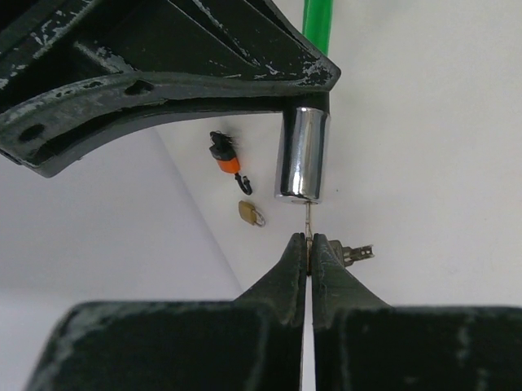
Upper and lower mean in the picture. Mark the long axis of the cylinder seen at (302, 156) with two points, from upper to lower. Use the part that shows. (306, 107) and (298, 203)
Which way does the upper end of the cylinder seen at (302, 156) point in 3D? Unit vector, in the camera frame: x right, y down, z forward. x=0.10, y=-0.99, z=0.13
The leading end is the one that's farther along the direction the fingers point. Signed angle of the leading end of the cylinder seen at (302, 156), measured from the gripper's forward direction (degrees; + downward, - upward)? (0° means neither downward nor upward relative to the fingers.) -31
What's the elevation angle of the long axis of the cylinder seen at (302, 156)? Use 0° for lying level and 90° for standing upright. 34 degrees.
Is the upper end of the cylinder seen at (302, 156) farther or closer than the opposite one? Farther.
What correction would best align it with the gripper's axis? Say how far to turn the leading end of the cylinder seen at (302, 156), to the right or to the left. Turn it left by 5 degrees.
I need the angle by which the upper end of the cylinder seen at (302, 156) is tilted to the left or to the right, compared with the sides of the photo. Right by 5 degrees.
